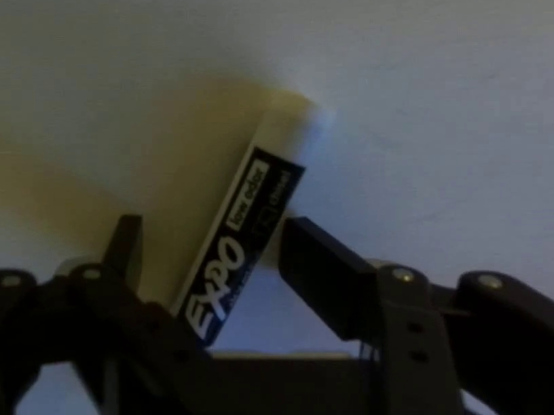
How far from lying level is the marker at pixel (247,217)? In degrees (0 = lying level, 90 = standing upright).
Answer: 2 deg.
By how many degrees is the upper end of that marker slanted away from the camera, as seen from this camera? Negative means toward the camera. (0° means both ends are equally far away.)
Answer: -12
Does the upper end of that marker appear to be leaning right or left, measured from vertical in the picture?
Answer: Right.
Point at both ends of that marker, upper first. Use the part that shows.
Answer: (305,96) and (189,337)
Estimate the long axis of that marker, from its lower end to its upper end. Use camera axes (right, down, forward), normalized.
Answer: [0.43, -0.89, -0.15]
